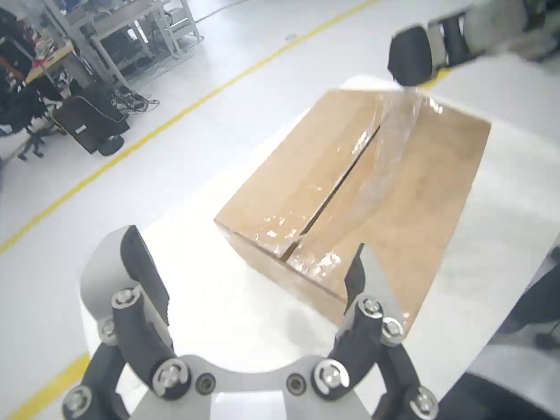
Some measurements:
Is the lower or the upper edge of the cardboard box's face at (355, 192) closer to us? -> Lower.
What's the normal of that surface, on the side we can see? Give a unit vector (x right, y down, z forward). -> (-0.15, -0.55, -0.82)
